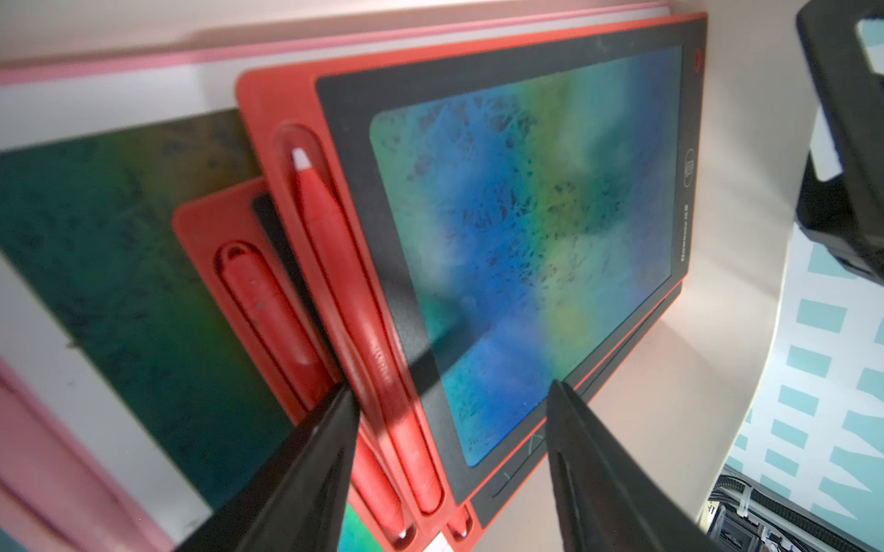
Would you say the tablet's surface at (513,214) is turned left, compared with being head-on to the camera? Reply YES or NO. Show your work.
Normal (right, down, forward): x=0.54, y=0.25, z=-0.80
Result: NO
